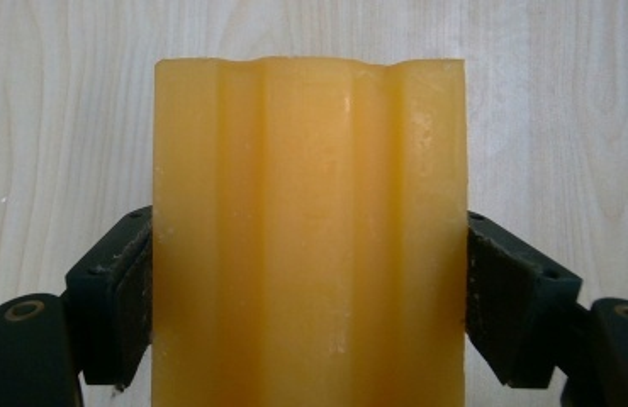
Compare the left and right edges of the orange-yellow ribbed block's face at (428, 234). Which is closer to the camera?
Left
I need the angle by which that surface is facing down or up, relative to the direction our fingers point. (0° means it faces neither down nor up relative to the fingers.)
Up by 18 degrees
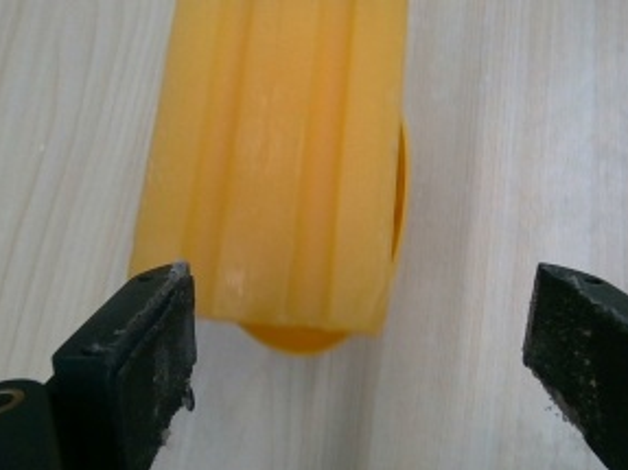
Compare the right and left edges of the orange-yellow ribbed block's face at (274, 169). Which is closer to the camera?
Right
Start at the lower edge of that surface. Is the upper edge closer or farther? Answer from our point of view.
Farther
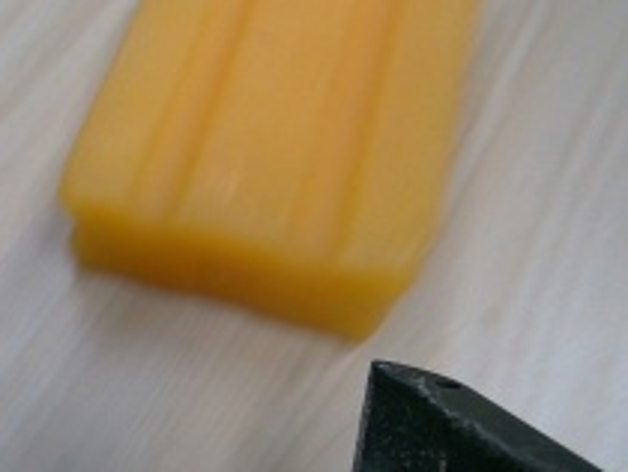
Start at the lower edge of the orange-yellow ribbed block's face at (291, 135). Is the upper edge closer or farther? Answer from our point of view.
Farther
